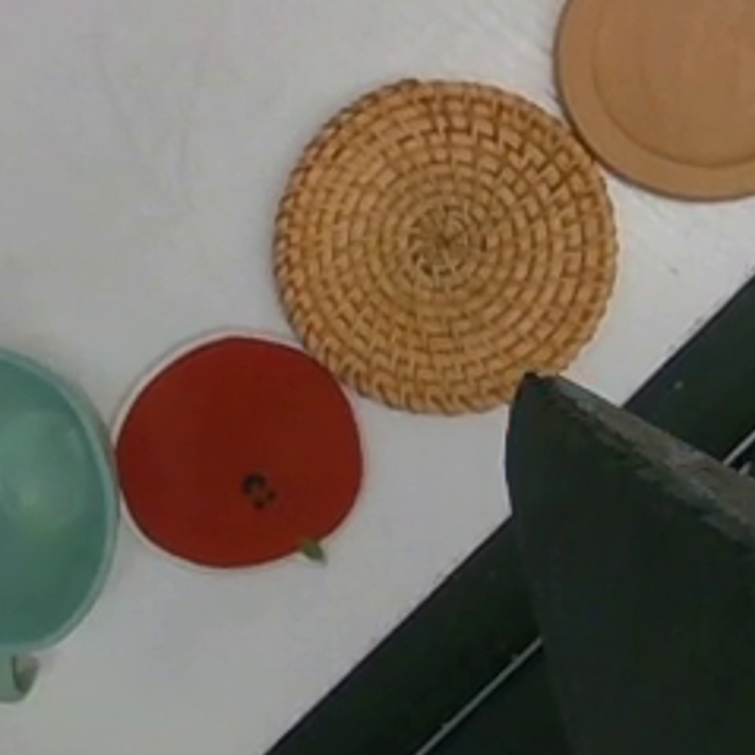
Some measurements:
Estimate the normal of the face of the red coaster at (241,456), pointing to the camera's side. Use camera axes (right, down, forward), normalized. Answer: (-0.11, 0.12, -0.99)
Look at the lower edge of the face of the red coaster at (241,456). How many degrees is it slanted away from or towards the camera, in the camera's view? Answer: Away by 10 degrees.
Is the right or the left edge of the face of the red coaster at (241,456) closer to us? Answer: Right.
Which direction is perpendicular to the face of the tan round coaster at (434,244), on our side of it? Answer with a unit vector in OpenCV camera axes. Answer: (-0.10, 0.10, -0.99)
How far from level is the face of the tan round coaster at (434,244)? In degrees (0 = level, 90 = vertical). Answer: 1 degree.
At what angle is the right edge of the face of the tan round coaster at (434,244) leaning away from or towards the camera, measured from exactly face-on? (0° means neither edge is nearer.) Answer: Towards by 4 degrees.
